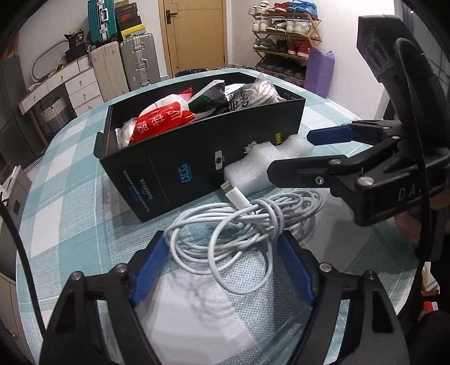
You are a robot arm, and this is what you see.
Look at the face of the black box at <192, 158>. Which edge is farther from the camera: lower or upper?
the lower edge

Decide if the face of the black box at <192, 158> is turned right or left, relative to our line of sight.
right

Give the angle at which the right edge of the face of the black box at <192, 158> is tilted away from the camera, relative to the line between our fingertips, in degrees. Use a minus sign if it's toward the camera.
29

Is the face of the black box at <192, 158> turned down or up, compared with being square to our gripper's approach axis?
down

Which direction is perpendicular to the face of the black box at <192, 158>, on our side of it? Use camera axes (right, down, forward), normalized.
[0.50, 0.64, -0.59]

